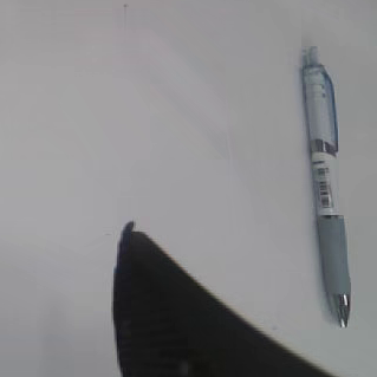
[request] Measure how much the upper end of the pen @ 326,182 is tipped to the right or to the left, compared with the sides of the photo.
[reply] left by 6 degrees
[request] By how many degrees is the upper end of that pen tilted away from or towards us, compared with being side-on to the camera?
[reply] away by 8 degrees
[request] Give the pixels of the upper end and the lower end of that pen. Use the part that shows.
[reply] 312,46 and 341,326
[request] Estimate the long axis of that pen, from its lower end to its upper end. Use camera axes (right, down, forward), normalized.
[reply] (-0.03, -0.99, 0.13)
